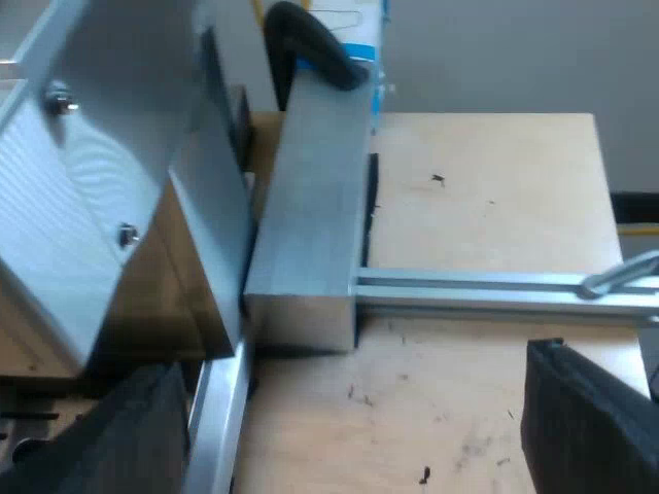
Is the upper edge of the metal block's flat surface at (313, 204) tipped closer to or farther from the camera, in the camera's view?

Farther

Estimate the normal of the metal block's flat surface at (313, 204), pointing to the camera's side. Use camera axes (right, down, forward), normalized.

[-0.05, -0.65, -0.76]

